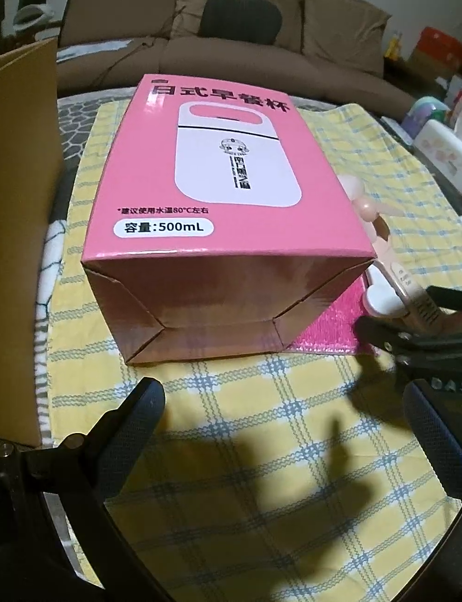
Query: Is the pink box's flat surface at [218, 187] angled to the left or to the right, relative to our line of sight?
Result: To the right
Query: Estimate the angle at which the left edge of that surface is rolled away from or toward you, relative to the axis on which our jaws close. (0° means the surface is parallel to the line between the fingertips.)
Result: 20 degrees toward me
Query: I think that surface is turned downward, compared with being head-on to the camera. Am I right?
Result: No
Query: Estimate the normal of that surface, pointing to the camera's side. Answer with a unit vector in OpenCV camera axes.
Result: [0.20, -0.45, -0.87]
